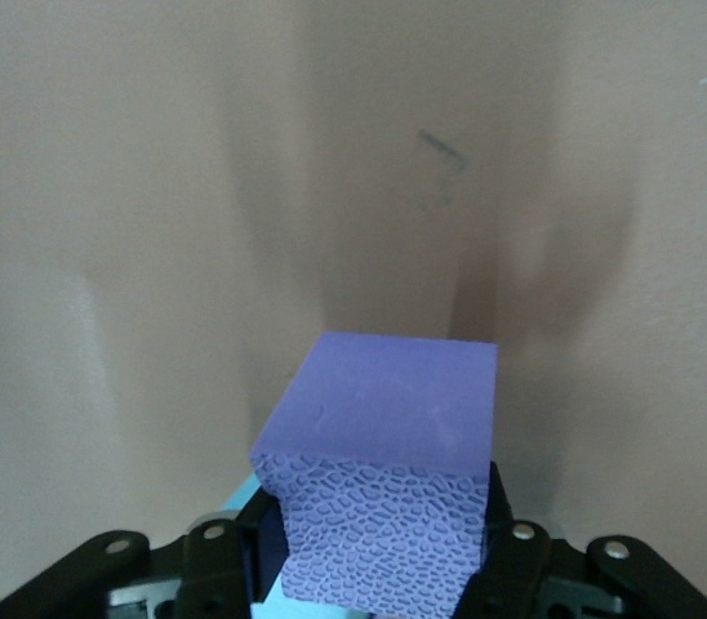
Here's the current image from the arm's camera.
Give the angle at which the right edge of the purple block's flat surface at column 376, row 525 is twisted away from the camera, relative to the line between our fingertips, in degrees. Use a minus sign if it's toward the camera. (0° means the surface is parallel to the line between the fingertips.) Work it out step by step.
Normal (right, down, forward): x=-0.25, y=0.43, z=-0.87
Line between the fingertips: x=0.99, y=-0.02, z=-0.13
Result: -8
